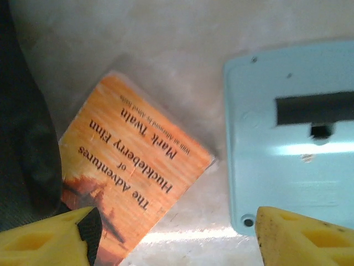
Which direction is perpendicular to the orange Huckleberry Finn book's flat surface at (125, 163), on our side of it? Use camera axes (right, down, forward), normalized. x=-0.13, y=0.17, z=-0.98
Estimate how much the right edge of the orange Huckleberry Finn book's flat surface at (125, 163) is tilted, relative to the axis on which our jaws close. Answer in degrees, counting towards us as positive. 7
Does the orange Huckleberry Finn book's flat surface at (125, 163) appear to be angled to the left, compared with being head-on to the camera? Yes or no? Yes
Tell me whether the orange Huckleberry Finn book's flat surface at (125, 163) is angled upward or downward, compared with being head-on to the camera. Downward
